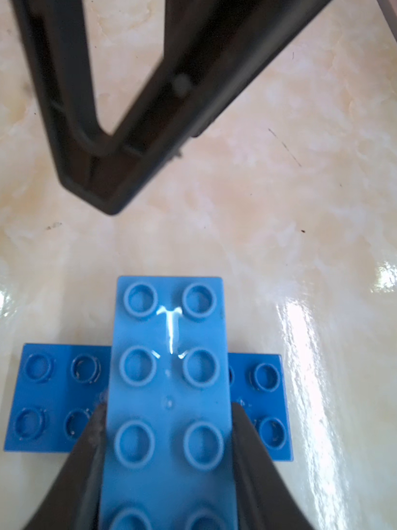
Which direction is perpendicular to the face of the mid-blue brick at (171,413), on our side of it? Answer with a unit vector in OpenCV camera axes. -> (0.13, -0.37, -0.92)
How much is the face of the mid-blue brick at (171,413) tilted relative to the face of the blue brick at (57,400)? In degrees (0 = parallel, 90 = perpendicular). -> 7 degrees
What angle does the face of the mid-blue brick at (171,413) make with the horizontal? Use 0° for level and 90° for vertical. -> 1 degree
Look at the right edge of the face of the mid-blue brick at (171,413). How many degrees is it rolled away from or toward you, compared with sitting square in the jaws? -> 3 degrees away
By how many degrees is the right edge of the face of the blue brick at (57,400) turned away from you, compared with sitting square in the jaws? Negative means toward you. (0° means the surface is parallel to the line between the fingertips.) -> 0
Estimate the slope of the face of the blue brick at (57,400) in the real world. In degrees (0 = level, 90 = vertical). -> 6 degrees
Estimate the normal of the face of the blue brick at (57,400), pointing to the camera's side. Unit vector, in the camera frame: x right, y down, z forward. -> (0.09, -0.27, -0.96)
